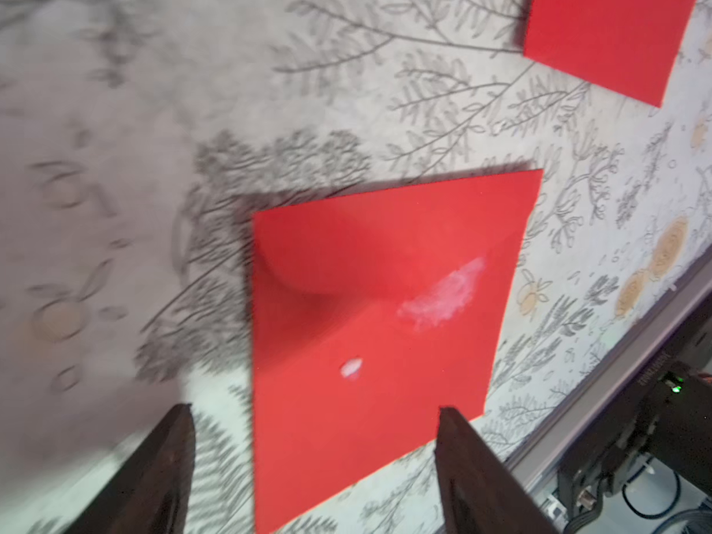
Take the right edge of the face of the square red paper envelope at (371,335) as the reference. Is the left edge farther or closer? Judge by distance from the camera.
closer

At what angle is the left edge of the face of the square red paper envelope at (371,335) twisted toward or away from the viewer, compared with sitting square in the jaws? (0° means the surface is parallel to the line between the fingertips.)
29° toward

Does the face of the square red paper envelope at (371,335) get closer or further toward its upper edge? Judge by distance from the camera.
closer

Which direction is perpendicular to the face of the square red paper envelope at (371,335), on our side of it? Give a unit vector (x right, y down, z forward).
(0.55, 0.43, -0.72)

